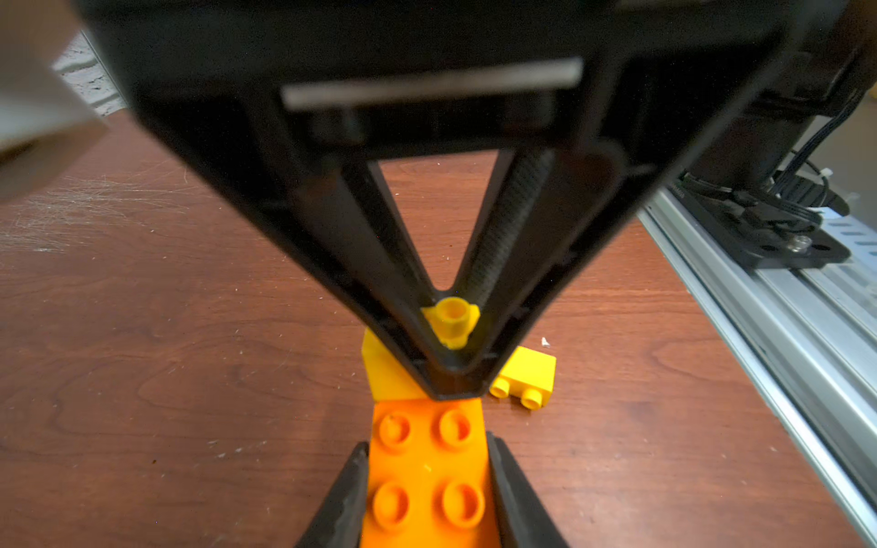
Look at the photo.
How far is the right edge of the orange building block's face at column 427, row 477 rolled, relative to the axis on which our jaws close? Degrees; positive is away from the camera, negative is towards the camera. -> -1
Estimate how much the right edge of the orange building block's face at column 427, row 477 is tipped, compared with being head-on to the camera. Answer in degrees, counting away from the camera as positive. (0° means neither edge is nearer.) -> -2
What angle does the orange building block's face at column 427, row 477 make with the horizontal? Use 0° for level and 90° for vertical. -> 7°
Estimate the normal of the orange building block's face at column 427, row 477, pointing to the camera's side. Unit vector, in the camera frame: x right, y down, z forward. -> x=0.00, y=-0.63, z=-0.78
